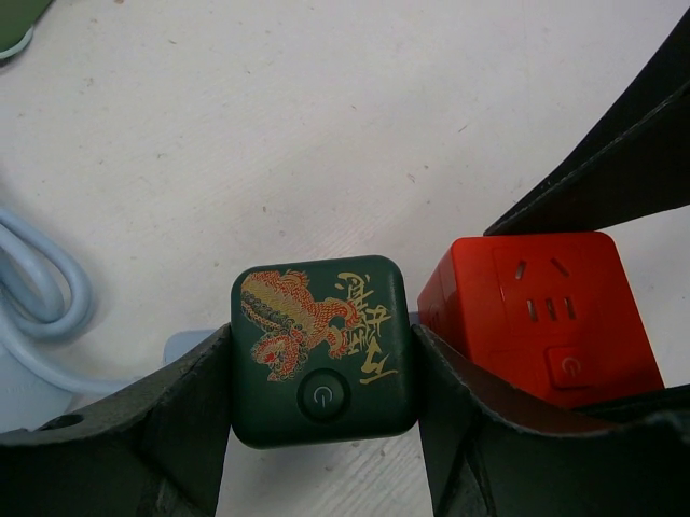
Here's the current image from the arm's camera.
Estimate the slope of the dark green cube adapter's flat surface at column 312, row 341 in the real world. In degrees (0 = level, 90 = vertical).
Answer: 13 degrees
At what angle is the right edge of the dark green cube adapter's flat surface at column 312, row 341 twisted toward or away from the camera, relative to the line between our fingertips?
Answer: 1 degree toward
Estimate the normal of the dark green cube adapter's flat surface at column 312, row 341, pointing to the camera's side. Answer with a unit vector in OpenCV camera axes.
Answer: [-0.02, -0.29, -0.96]
